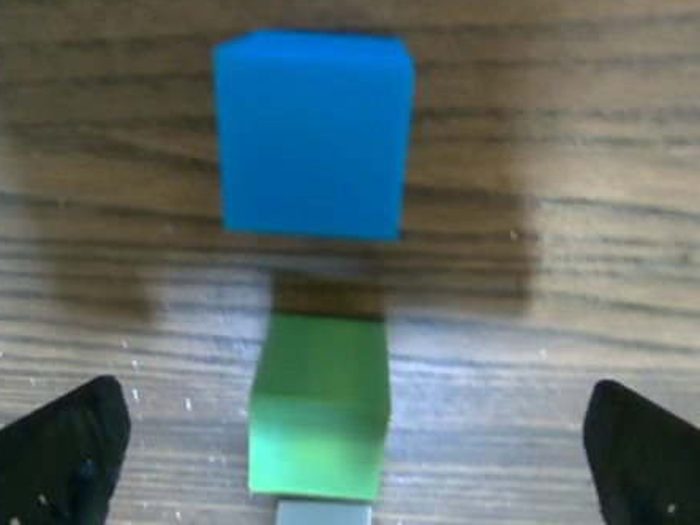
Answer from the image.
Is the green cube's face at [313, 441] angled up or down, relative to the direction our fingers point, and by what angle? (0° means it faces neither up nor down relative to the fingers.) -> 2° up
